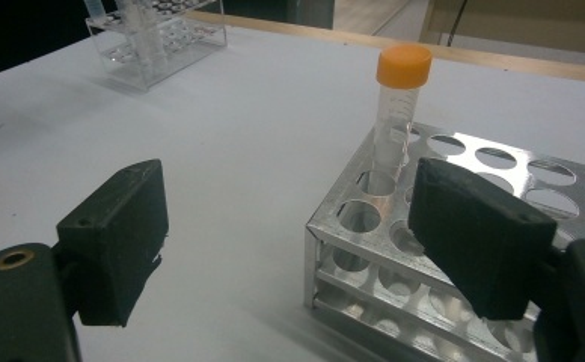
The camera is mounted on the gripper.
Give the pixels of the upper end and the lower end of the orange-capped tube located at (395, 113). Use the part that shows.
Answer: (407, 44) and (383, 176)
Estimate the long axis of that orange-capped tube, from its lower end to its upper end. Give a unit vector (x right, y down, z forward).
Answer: x=-0.06, y=-0.72, z=-0.69
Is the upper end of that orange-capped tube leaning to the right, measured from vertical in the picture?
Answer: Yes
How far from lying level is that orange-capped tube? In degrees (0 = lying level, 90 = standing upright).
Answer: 86 deg
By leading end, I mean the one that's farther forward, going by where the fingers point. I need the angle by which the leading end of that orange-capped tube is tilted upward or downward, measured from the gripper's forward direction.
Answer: 64 deg down
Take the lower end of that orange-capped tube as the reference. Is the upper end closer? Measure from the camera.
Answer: Yes
